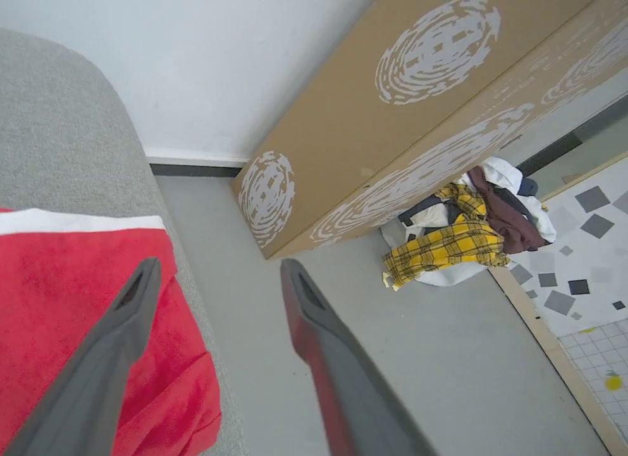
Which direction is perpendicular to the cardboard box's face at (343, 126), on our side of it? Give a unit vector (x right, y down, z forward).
[-0.61, 0.17, -0.78]
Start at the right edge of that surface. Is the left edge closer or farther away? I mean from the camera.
Farther away.
